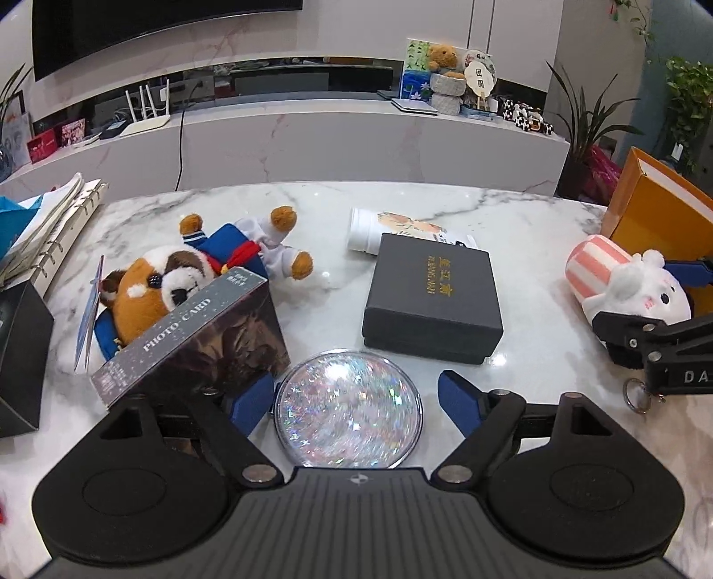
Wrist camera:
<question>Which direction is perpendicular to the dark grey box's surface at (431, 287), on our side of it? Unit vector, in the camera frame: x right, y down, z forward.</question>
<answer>x=0.07, y=-0.72, z=-0.69</answer>
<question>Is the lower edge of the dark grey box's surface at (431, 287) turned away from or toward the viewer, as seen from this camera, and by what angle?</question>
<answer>48° toward the viewer</answer>
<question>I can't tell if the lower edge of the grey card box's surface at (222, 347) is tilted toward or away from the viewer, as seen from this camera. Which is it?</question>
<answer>Away from the viewer</answer>
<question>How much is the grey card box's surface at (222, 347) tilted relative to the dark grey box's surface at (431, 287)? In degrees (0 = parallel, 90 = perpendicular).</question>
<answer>77°</answer>
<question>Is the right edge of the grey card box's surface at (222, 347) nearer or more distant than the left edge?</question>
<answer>More distant</answer>
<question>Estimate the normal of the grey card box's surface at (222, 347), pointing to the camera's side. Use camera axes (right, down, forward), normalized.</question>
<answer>x=0.79, y=0.28, z=-0.55</answer>
